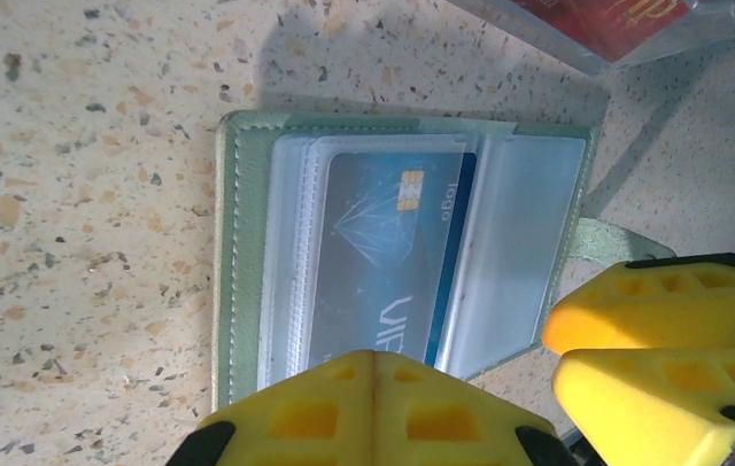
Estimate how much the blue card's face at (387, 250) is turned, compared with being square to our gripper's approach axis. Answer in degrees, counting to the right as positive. 39
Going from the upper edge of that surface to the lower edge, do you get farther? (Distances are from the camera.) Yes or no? yes
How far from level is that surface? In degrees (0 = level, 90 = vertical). 1 degree
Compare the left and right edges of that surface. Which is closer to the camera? left
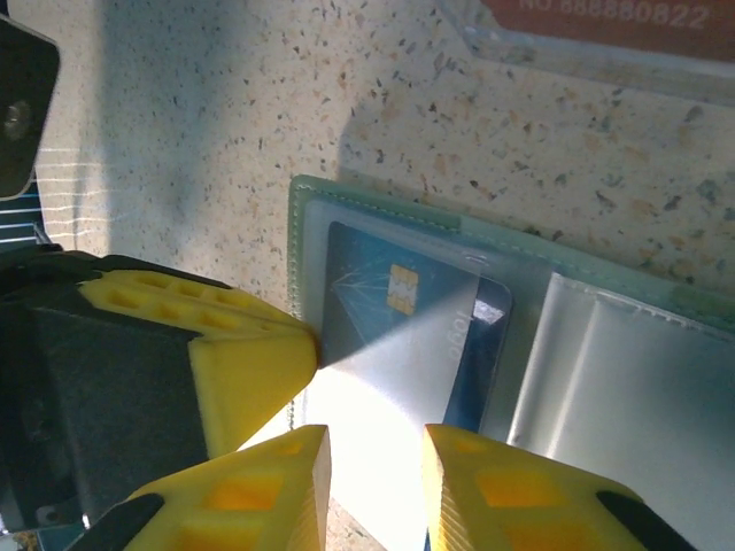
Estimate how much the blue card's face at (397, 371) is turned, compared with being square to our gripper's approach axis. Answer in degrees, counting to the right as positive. -45
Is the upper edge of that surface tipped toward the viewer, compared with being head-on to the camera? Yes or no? yes
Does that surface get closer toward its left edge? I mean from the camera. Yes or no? no
